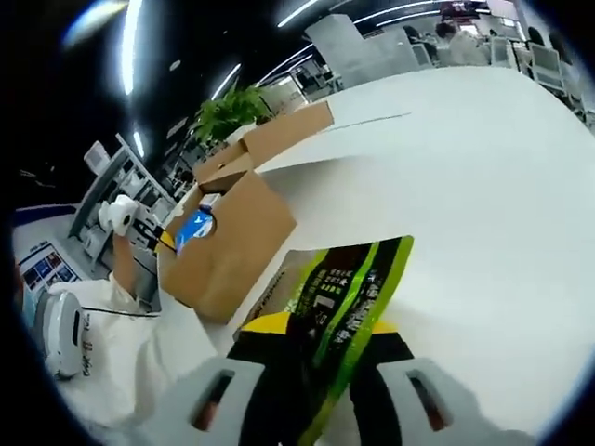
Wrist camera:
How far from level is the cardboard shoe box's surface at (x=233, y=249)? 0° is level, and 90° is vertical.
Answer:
83°
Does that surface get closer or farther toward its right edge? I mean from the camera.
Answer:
farther
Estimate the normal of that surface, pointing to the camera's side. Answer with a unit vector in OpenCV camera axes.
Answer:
[0.58, 0.03, -0.82]
